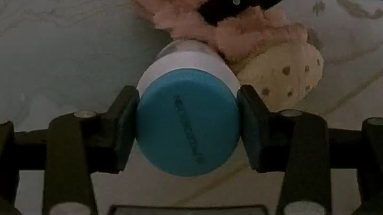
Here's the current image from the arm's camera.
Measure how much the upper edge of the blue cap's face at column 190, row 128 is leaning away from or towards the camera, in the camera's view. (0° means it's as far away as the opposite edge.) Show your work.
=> Normal (right, down, forward): x=-0.04, y=0.24, z=-0.97
Result: 17° towards the camera
